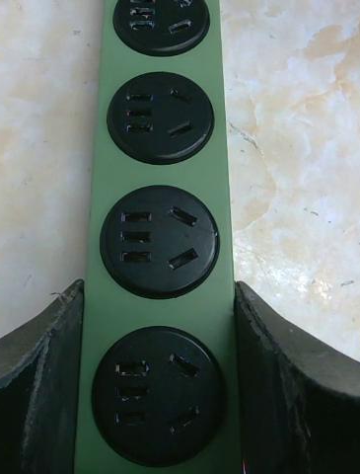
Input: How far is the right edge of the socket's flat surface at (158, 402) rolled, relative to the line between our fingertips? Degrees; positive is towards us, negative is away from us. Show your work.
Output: Normal (right, down, forward): [0.06, -0.34, -0.94]
Line between the fingertips: [1.00, 0.00, 0.05]
Result: -1
